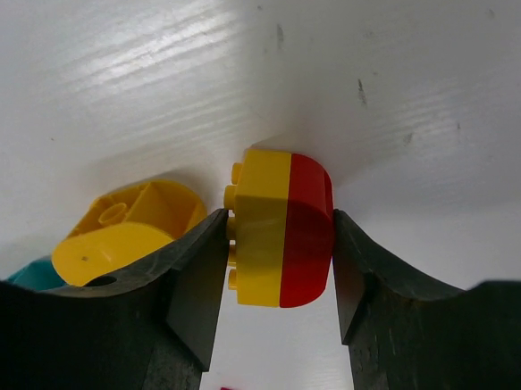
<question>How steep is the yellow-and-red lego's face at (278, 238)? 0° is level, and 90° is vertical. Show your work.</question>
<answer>Normal (right, down, forward): x=-0.10, y=0.53, z=-0.84
Up: x=-0.12, y=0.60, z=-0.79
Result: 5 degrees.</answer>
